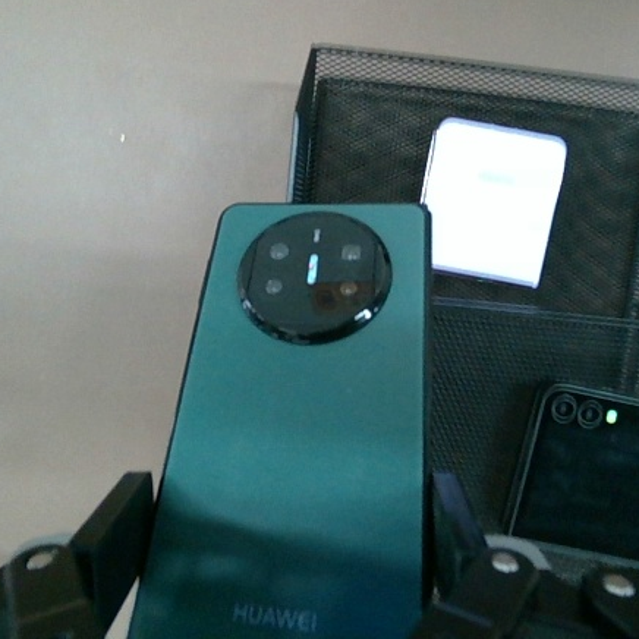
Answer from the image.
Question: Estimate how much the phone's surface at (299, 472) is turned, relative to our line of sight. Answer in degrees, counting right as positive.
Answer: -8

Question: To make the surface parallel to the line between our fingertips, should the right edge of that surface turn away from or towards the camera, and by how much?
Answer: Turn it away from the camera by 6°

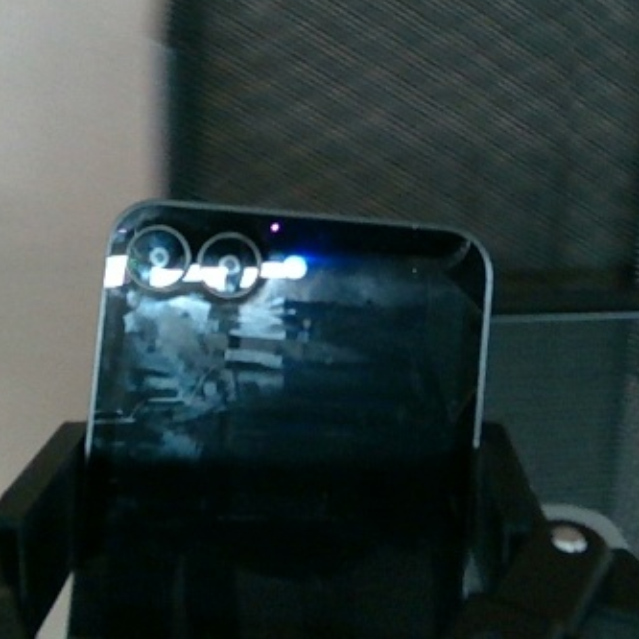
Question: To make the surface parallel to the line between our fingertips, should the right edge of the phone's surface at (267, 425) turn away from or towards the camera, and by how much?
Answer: 0°

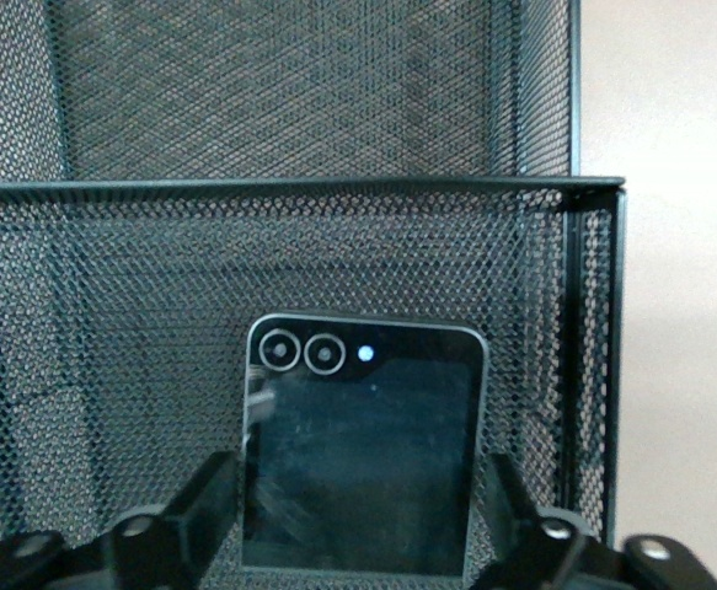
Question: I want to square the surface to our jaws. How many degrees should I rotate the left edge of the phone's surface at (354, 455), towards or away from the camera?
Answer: Turn it away from the camera by 3°

